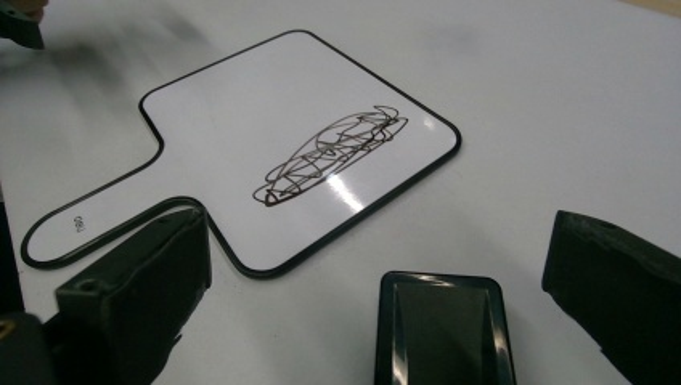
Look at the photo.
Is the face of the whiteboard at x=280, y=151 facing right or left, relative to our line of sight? Left
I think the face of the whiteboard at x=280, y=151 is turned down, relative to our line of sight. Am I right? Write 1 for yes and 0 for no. 0
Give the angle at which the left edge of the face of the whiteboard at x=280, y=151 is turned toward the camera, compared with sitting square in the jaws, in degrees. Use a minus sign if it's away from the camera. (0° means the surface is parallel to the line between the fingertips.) -5
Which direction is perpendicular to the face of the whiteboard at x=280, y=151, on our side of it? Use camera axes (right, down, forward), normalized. x=-0.08, y=-0.61, z=-0.79
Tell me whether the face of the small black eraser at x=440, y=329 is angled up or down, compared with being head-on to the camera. Up
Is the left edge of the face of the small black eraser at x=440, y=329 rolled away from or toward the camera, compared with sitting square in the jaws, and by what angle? 4 degrees away
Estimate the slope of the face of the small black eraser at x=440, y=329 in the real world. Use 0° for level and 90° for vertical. 1 degree
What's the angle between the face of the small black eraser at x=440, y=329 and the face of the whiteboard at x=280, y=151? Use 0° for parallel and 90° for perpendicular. 2 degrees
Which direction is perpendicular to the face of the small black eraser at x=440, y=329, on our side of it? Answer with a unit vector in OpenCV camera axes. x=-0.06, y=-0.60, z=-0.80
